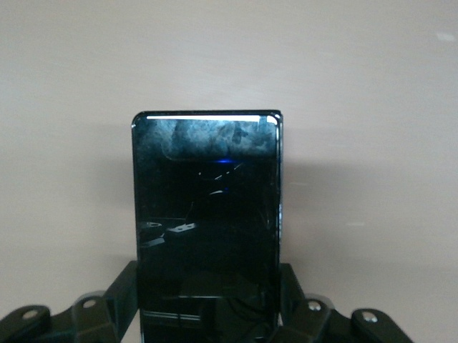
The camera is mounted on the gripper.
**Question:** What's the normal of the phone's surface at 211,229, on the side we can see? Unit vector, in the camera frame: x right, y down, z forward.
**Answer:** x=-0.03, y=0.09, z=-1.00

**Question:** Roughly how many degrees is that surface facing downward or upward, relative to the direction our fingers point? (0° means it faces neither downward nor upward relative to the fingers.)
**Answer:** 1 deg upward

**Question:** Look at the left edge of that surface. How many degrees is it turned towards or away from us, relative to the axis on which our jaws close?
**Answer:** 2 deg away from us

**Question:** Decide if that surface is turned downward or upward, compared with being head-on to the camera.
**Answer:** downward

